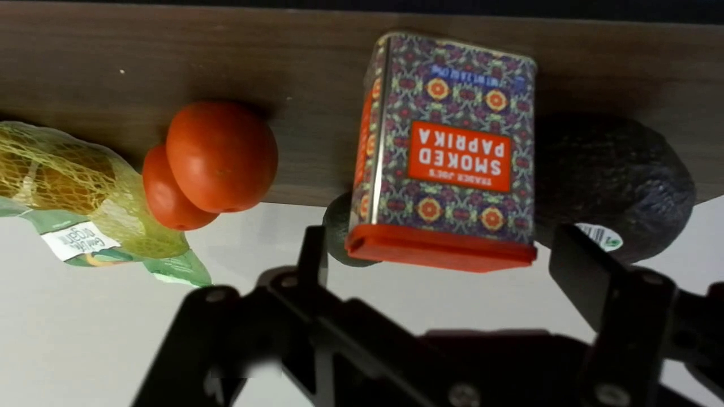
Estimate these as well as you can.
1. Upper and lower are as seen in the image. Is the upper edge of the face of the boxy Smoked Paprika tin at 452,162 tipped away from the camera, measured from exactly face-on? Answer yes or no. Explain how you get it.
Normal (right, down, forward): (0.17, -0.19, -0.97)
Result: Yes.
